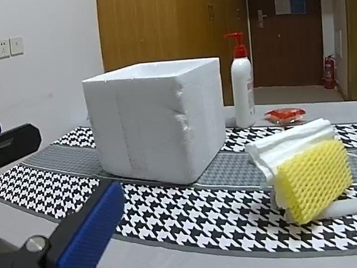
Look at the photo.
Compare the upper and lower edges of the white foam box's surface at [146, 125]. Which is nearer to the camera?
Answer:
the upper edge
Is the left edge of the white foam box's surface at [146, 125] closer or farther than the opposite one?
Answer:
farther
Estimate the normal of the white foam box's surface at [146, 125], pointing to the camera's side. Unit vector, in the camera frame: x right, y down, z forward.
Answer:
x=-0.42, y=0.37, z=-0.83
